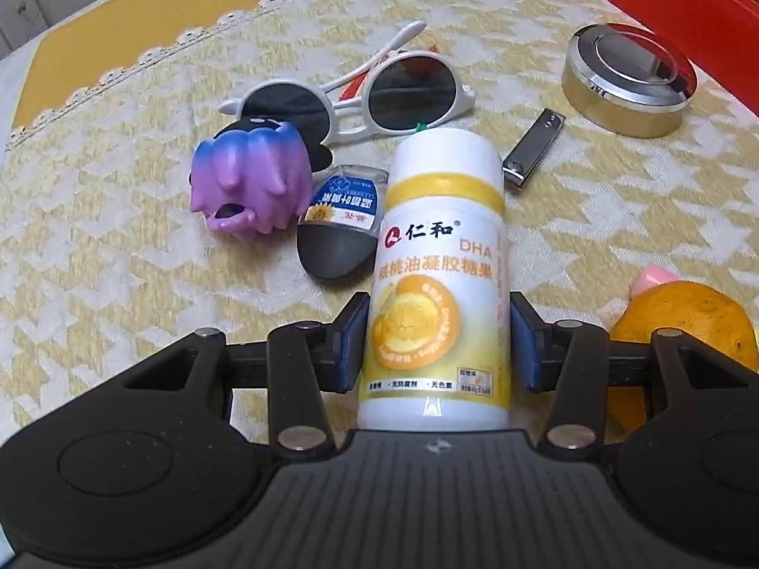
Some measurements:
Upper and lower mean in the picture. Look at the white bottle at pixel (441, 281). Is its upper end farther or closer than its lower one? Farther.
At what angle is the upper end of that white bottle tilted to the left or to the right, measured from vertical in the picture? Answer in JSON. {"direction": "right", "degrees": 3}
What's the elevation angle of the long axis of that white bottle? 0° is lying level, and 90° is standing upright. 4°.
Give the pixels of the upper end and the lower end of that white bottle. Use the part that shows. (447, 128) and (434, 434)
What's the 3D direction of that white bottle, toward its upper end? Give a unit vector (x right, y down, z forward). [0.12, -0.86, 0.49]
